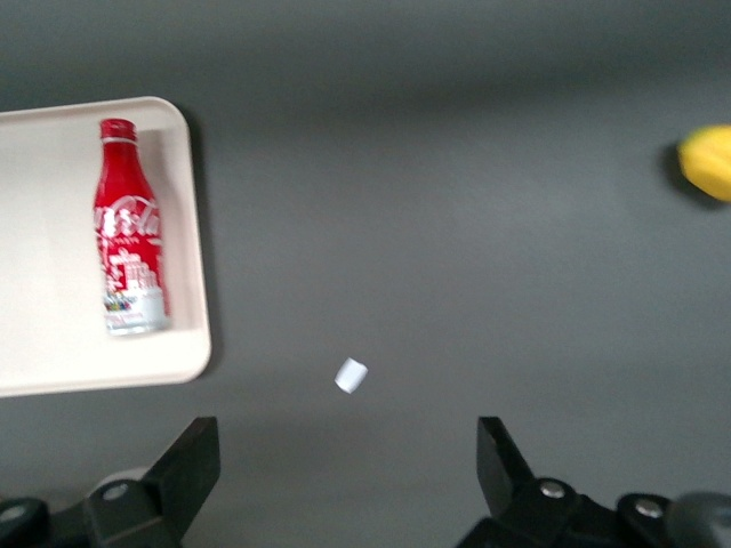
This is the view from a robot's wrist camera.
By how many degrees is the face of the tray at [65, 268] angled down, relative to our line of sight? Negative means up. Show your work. Normal (right, down, forward): [-0.04, 0.00, -1.00]
Result: 0
